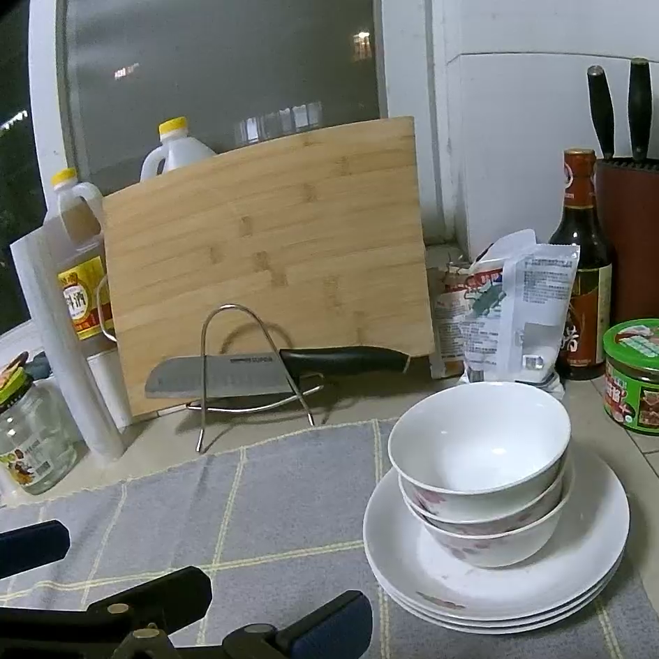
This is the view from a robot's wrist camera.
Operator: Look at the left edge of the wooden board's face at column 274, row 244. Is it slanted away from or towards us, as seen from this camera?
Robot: away
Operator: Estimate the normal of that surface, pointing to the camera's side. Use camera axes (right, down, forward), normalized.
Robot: (-0.14, 0.09, -0.99)
